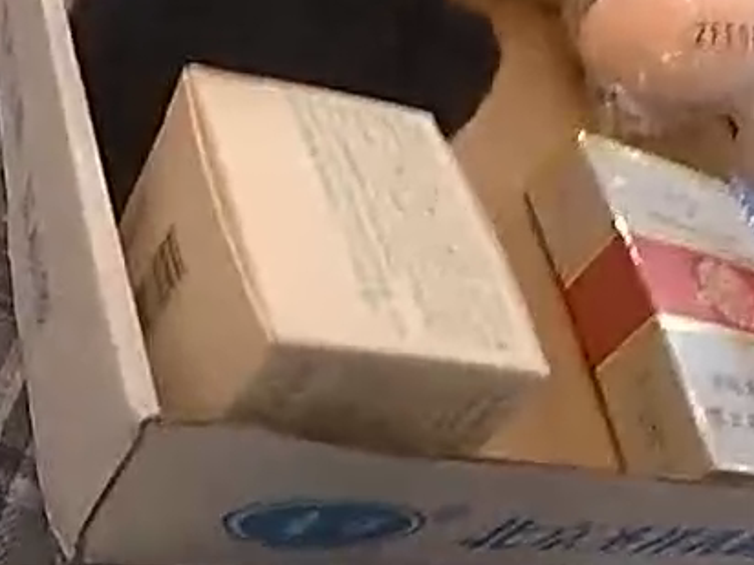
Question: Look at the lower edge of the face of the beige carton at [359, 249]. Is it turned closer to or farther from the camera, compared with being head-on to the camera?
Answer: Closer

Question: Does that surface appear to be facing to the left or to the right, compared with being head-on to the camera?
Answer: Right

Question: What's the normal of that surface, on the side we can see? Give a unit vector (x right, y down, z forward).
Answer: (0.47, -0.63, -0.62)

